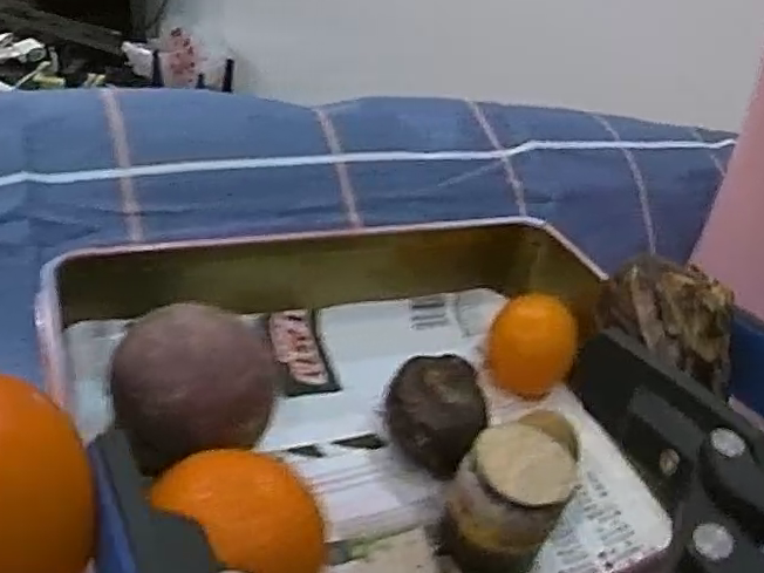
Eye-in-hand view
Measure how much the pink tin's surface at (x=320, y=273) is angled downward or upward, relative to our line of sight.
42 degrees downward

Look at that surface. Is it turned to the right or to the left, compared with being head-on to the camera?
to the right

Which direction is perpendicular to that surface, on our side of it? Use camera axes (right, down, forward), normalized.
x=0.43, y=0.63, z=-0.64

